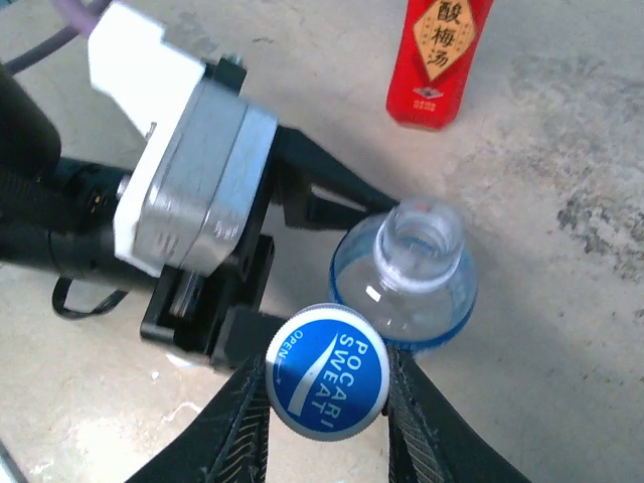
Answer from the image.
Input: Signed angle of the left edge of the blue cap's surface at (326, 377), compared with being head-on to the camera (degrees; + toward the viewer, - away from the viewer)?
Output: 0
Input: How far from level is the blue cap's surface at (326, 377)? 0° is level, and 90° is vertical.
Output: 16°
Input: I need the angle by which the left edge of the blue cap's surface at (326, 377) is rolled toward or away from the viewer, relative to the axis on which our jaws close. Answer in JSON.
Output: {"direction": "none", "degrees": 0}
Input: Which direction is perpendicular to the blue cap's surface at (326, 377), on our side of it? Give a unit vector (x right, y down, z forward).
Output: x=-0.02, y=-0.15, z=-0.99
